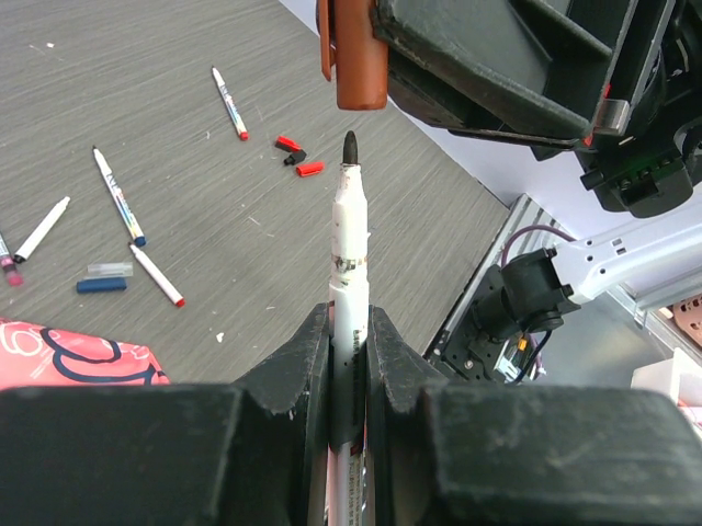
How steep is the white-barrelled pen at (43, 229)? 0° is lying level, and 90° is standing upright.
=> 2°
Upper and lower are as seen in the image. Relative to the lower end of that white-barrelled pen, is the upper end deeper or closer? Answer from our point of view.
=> Deeper
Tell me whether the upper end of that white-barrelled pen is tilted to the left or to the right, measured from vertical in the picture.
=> To the right
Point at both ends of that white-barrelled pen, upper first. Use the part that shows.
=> (68, 197) and (15, 262)
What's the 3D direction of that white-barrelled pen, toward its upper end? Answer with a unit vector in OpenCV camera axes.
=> (0.18, -0.79, 0.59)
